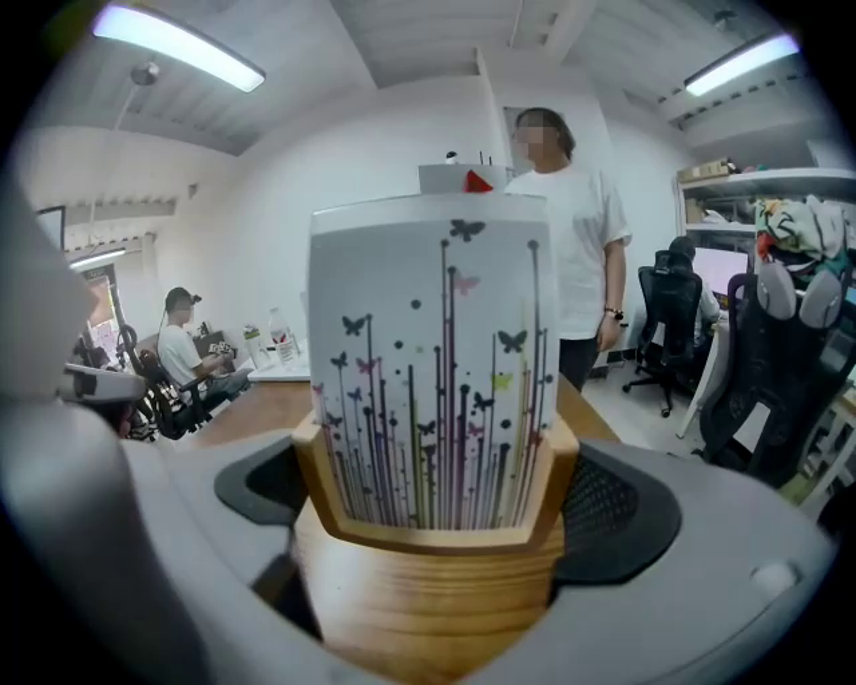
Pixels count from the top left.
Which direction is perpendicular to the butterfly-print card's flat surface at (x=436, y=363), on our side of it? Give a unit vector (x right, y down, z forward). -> [-0.06, 0.12, -0.99]
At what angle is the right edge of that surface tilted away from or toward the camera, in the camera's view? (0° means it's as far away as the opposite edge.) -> 1° toward.
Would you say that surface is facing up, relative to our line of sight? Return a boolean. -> False
